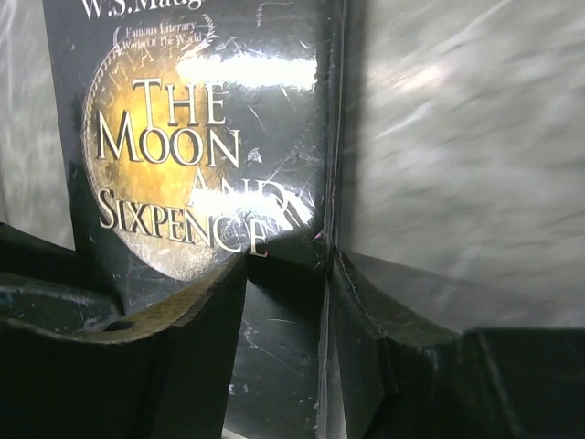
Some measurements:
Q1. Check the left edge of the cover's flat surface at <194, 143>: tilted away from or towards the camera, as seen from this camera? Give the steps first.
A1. Normal (right, down, forward): x=-0.44, y=0.23, z=-0.87
Result: away from the camera

